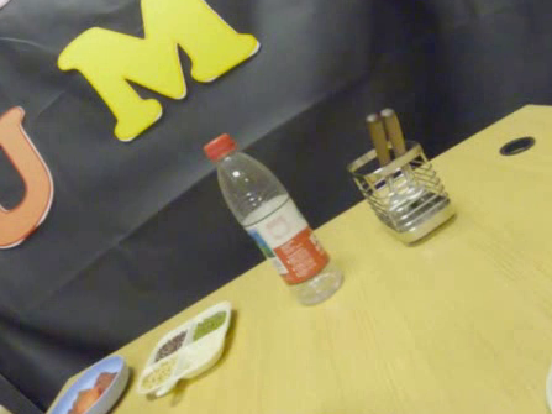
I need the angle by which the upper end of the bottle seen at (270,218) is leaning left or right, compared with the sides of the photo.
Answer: 35 degrees left
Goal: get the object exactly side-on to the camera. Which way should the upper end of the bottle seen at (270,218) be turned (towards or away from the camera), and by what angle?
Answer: turn it 7 degrees away from the camera
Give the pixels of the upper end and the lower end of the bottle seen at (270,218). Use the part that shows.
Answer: (214,139) and (325,298)
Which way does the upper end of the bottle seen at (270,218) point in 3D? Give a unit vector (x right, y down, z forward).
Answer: [-0.51, -0.85, -0.09]
